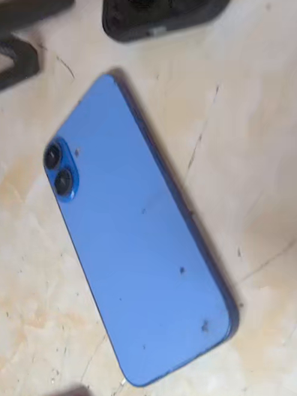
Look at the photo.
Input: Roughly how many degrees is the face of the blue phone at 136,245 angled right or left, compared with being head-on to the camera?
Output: left by 40 deg
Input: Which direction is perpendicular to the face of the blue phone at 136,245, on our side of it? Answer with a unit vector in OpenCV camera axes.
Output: x=-0.62, y=-0.12, z=-0.77
